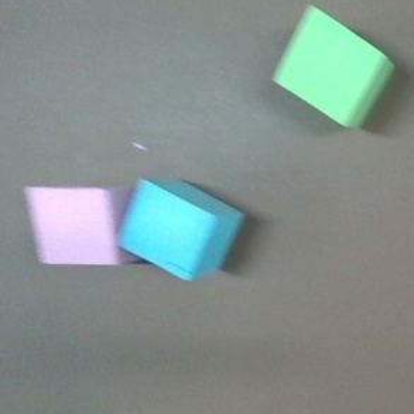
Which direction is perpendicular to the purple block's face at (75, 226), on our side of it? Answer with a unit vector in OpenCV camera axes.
[-0.40, 0.07, -0.91]
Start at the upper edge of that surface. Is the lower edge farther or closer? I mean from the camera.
farther
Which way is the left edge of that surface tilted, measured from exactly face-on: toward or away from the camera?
away from the camera
